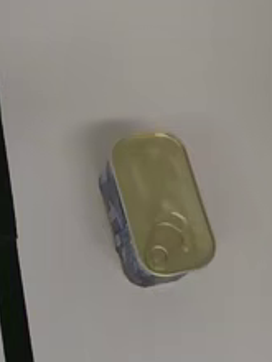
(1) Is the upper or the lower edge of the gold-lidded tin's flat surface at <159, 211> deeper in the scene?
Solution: Upper.
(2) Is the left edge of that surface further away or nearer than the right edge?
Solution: Nearer.
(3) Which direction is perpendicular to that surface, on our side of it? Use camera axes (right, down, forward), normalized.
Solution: (0.22, -0.32, -0.92)
